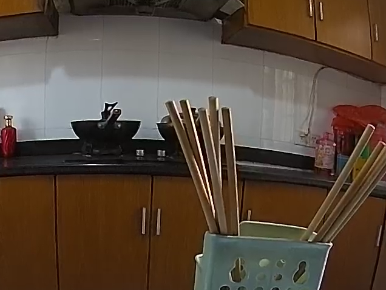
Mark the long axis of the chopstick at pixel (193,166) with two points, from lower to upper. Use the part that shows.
(215,234) and (169,100)
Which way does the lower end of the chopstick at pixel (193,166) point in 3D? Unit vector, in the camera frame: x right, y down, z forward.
x=0.31, y=0.94, z=0.14
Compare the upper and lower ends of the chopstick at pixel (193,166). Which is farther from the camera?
the lower end
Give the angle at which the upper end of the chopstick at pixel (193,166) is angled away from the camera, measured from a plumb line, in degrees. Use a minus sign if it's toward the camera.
-9
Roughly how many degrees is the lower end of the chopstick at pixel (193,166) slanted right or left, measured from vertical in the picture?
right by 19 degrees
